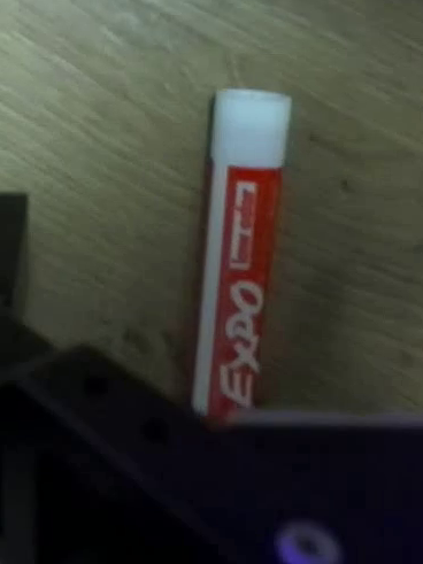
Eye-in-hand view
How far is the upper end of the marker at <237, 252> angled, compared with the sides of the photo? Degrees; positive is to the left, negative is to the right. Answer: -6
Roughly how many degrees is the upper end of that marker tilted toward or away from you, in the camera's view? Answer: Toward by 13 degrees
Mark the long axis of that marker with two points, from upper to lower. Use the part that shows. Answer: <256, 90> and <218, 421>
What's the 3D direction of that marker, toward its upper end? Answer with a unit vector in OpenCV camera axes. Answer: (0.12, -0.96, -0.26)
